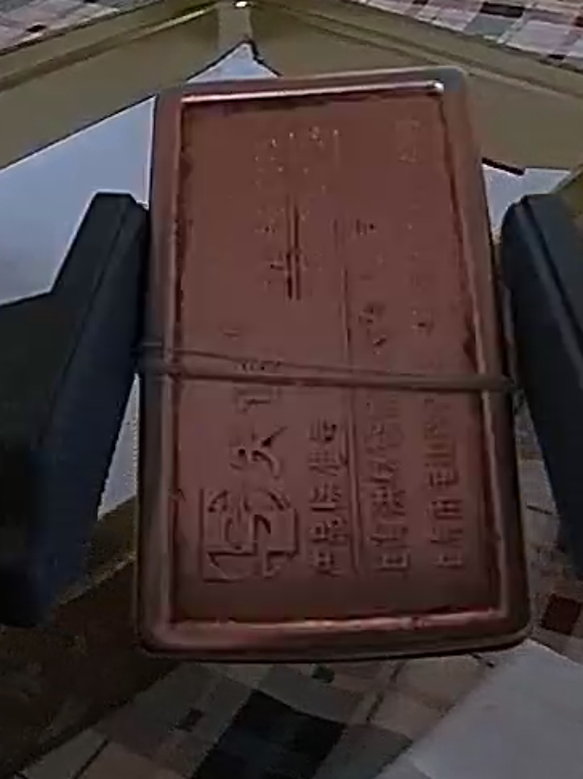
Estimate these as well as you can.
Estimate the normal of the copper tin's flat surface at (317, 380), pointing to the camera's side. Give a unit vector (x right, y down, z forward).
[-0.08, -0.30, -0.95]
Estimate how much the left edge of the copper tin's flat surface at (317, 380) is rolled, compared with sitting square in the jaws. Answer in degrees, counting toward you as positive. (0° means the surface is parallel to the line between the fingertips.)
-4
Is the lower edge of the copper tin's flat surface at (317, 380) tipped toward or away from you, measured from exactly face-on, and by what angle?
Toward me by 18 degrees
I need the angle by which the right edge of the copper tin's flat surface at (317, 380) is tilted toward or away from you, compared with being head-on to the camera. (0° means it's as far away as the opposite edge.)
Toward me by 4 degrees
